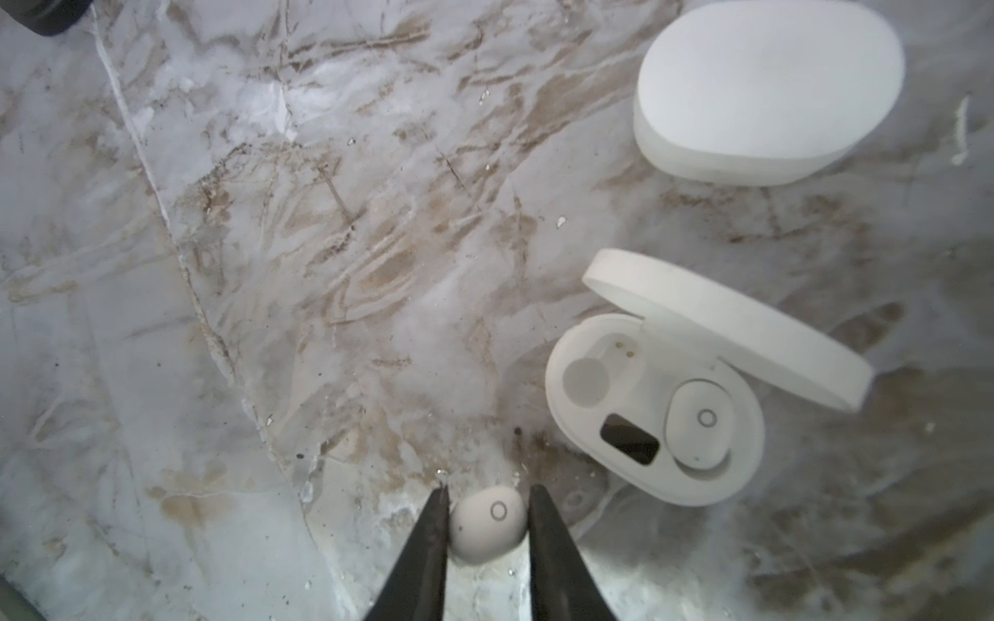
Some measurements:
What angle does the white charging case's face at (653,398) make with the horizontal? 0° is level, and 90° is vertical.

3 deg

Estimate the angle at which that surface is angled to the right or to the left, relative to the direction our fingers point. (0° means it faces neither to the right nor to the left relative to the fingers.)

To the left by 20 deg

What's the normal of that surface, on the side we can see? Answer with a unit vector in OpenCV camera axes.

(-0.26, -0.12, -0.96)

